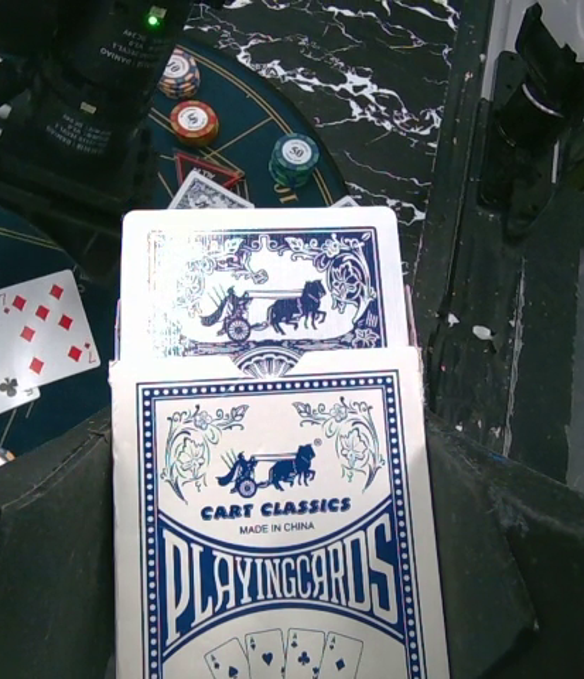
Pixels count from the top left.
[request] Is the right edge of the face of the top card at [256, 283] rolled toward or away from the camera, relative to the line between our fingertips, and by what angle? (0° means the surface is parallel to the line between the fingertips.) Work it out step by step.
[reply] Normal (right, down, forward): [0.07, -0.27, -0.96]
Line between the fingertips: [1.00, 0.01, 0.03]
Result: Away from the camera by 3 degrees.
